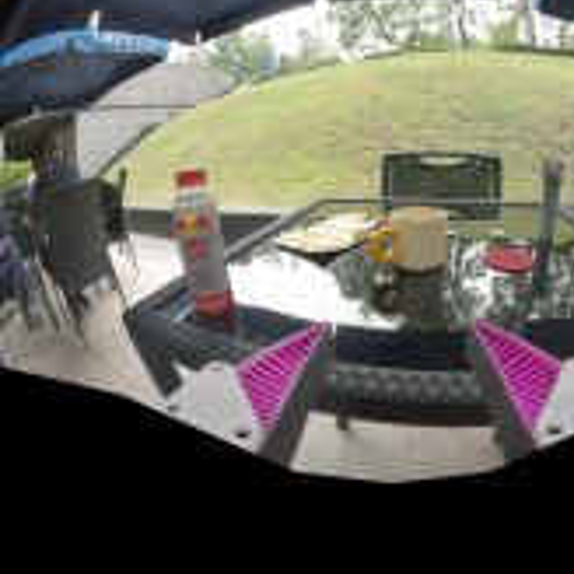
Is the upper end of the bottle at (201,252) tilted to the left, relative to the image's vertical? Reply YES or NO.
YES
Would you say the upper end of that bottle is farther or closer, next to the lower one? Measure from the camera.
closer
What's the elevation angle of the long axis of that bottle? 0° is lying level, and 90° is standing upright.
88°
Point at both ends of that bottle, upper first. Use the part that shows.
(190,169) and (222,332)
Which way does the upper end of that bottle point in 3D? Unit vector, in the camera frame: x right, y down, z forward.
(-0.14, -0.90, -0.42)
